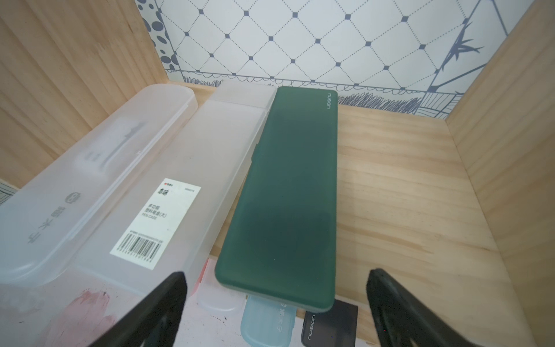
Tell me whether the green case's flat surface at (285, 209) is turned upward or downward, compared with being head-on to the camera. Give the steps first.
Normal (right, down, forward): (-0.01, -0.61, -0.79)
Result: Up

